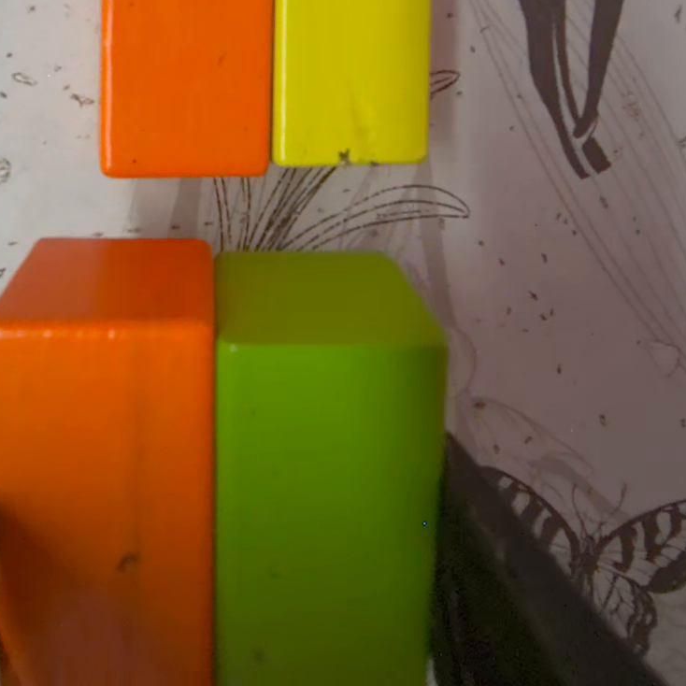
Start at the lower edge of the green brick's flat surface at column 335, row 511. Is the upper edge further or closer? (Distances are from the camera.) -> Closer.
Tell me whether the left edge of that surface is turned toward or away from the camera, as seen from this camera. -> Toward.
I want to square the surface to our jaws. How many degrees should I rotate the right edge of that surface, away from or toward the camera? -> 0°.
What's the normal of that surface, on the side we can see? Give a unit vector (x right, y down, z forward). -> (0.17, 0.45, -0.88)
